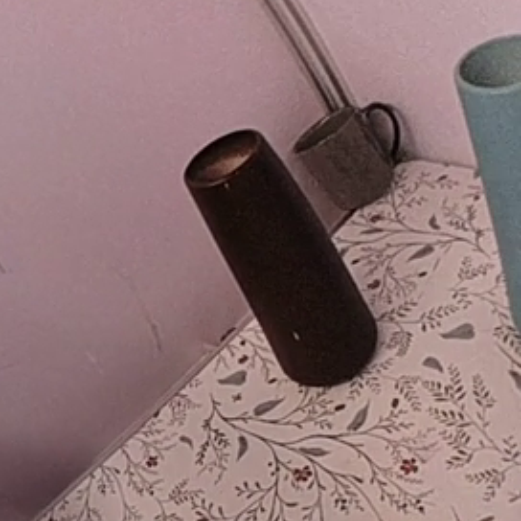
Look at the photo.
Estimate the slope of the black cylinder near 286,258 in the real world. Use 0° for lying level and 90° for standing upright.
88 deg

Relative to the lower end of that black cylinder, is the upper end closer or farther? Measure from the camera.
closer

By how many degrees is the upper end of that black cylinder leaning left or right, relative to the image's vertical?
left by 29 deg

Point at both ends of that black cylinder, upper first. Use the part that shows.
215,141 and 348,380

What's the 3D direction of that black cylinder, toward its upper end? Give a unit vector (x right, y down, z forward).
x=-0.45, y=-0.75, z=-0.49

